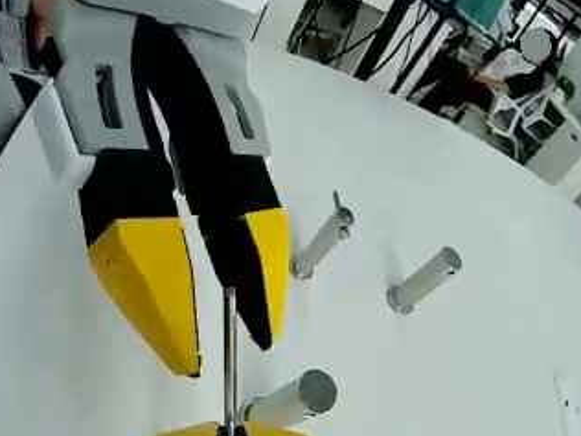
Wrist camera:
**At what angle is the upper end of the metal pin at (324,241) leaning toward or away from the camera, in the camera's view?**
41° toward the camera.

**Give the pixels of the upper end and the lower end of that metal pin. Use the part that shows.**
(353,206) and (294,275)

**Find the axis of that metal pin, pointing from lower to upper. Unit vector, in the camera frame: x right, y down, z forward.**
x=0.44, y=-0.62, z=-0.65

